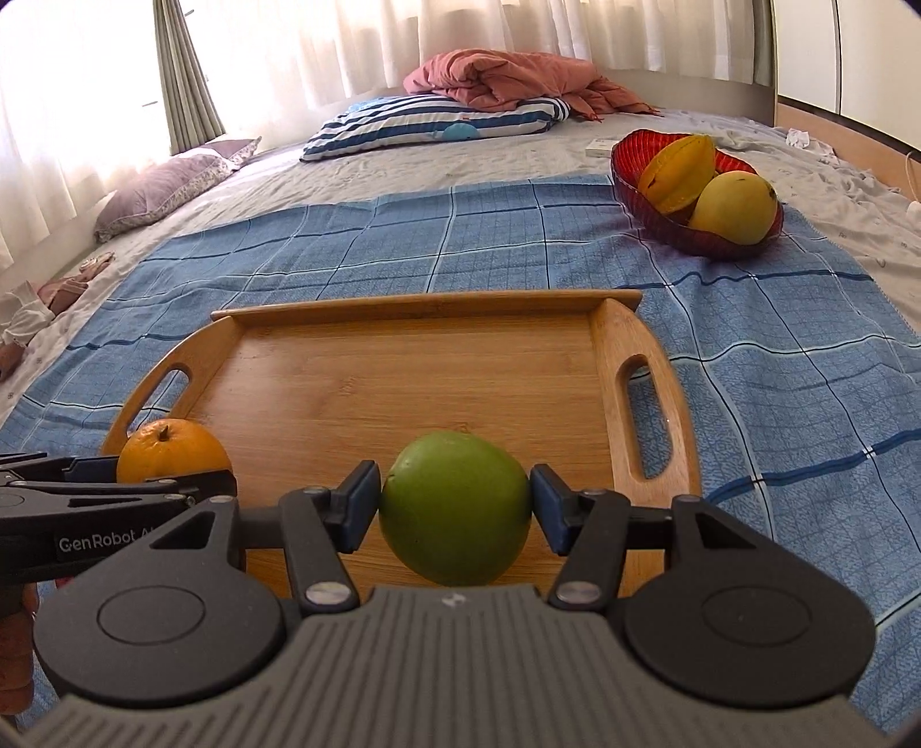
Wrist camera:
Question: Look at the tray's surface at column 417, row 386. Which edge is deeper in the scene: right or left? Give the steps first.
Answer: Normal (right, down, forward): (-0.12, -0.73, -0.67)
Result: left

